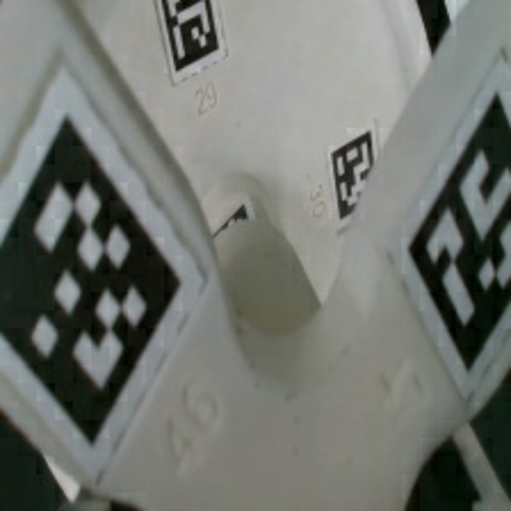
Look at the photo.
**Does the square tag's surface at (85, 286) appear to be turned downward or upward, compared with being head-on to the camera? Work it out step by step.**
Normal (right, down, forward): x=0.19, y=0.32, z=-0.93
Result: down

